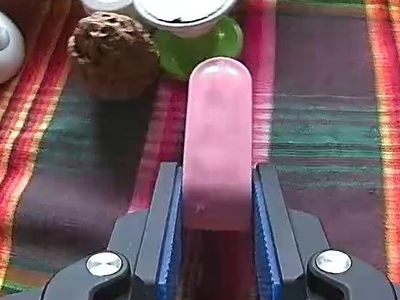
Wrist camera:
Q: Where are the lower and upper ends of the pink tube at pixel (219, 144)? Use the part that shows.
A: (214, 230) and (224, 57)
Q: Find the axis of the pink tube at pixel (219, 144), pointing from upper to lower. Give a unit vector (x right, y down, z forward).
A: x=-0.07, y=0.97, z=-0.25
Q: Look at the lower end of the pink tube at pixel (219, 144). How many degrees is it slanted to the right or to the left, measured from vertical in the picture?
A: 3 deg to the left
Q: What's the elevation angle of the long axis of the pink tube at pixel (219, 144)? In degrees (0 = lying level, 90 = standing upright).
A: 13 deg
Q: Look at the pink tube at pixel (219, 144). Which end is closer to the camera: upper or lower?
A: The lower end
